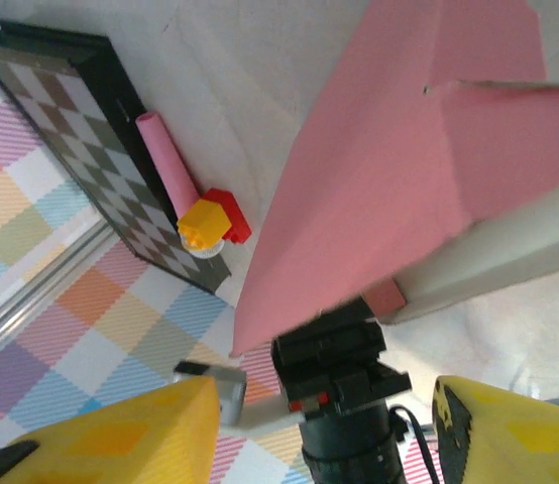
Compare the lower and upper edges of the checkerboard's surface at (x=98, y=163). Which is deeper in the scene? the lower edge
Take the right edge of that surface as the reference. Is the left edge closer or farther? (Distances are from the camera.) farther
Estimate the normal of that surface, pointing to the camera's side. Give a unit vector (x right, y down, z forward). [-0.55, 0.71, -0.45]
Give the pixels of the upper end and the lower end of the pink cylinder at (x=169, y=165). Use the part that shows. (x=145, y=113) and (x=191, y=213)
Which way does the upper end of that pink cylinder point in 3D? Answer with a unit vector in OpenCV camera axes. [-0.23, -0.76, -0.61]
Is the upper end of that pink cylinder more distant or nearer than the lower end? nearer
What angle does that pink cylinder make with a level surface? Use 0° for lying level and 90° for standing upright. 8°
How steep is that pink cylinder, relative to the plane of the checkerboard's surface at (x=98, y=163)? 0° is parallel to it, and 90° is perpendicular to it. 8°
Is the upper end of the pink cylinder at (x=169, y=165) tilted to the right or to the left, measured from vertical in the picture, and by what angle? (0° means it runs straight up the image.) 25° to the left
